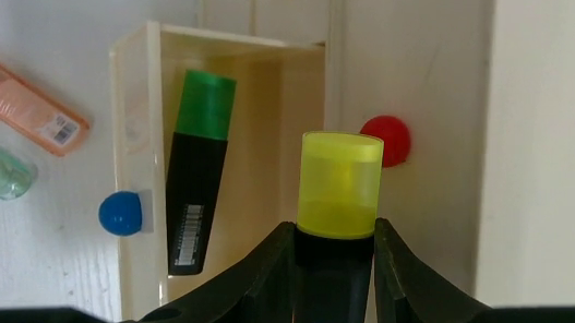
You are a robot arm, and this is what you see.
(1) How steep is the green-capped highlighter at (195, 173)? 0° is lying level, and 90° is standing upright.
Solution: 7°.
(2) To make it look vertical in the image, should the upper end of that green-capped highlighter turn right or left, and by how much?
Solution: Turn it 9° left.
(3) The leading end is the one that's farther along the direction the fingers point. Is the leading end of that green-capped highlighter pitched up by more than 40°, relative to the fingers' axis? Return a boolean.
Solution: True
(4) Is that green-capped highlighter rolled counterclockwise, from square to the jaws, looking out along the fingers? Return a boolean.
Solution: False
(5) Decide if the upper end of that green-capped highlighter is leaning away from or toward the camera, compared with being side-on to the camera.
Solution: Toward.
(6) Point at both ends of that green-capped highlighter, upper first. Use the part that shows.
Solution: (210, 73) and (180, 276)
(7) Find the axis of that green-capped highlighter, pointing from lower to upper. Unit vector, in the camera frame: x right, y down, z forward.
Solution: [0.18, -0.97, -0.16]
